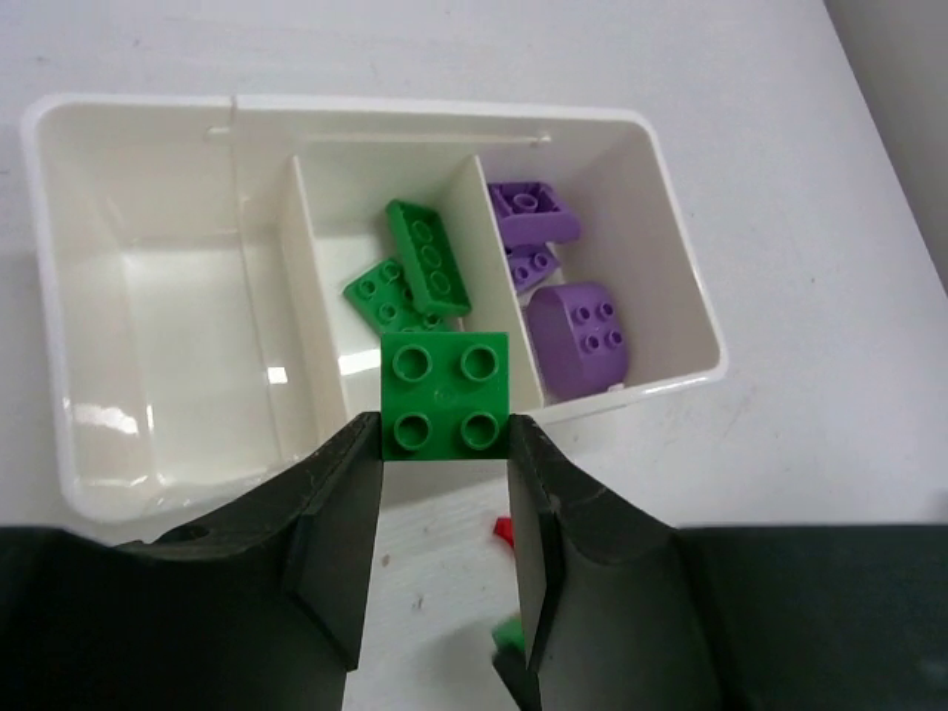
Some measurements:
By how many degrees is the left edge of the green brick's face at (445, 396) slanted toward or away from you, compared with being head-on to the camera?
Away by 3 deg.
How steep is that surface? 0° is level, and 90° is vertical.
26 deg.
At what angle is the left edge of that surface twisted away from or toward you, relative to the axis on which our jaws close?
0 deg.
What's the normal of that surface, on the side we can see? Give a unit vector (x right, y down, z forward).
(0.00, -0.07, -1.00)
